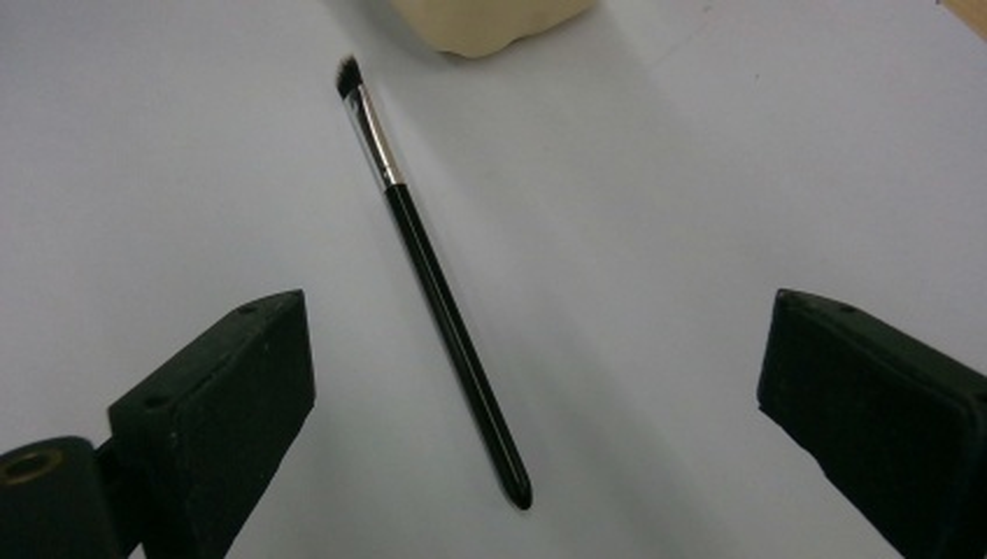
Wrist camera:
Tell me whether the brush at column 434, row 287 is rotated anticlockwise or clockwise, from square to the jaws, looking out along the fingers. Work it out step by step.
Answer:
Ends: upper column 339, row 60; lower column 528, row 508
Axis, lower to upper (right, down, forward): x=-0.40, y=-0.87, z=0.28
Fingers: x=-0.01, y=-0.31, z=0.95
Result: Anticlockwise
